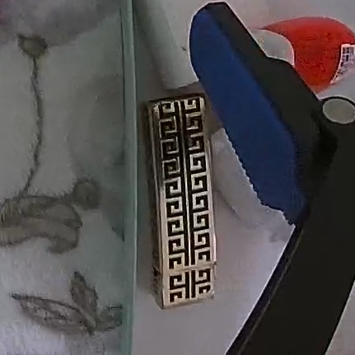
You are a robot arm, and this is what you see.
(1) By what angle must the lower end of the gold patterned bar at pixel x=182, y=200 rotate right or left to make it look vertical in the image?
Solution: Turn it left by 2 degrees.
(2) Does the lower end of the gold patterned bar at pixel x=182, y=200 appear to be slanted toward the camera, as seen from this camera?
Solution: No.
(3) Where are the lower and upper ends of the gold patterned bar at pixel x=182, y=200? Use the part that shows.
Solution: x=183, y=307 and x=175, y=91
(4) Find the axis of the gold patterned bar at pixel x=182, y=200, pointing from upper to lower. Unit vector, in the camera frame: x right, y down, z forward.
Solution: (0.09, 0.97, 0.21)
